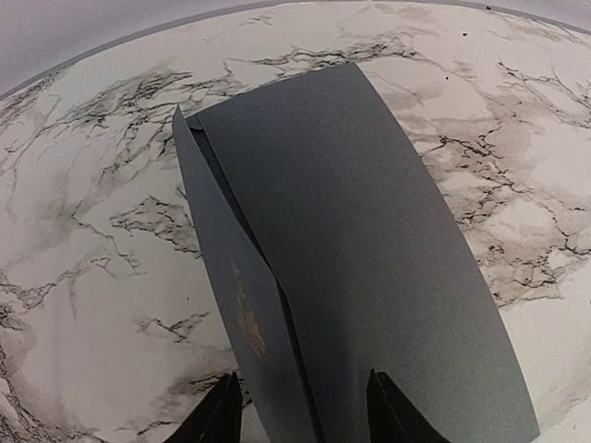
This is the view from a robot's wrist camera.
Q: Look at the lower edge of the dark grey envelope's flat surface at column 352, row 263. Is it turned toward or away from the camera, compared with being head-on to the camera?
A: toward the camera
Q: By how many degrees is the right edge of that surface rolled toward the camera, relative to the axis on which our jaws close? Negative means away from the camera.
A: 3
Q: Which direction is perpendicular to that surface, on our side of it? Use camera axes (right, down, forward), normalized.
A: x=-0.08, y=-0.34, z=-0.94
